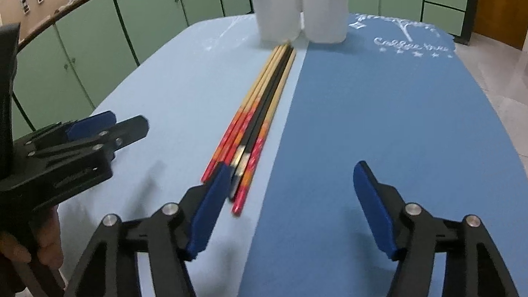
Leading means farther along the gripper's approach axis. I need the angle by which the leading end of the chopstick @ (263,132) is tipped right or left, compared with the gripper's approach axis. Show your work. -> Ends: upper (295,50); lower (233,215)
Axis, lower to upper (right, down, forward): (0.27, -0.76, 0.59)
Fingers: (0.12, -0.42, 0.90)
Result: right by 12 deg
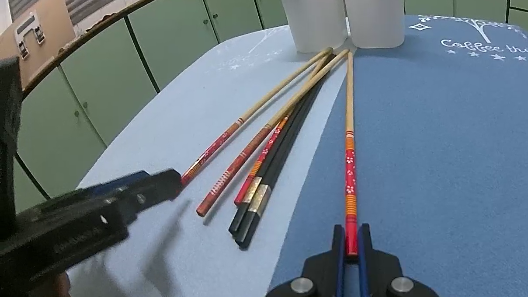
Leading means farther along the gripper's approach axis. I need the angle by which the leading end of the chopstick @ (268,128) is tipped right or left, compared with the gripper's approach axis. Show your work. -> Ends: upper (347,49); lower (197,214)
Axis, lower to upper (right, down, forward): (0.55, -0.65, 0.53)
Fingers: (0.31, -0.19, 0.93)
Result: right by 25 deg
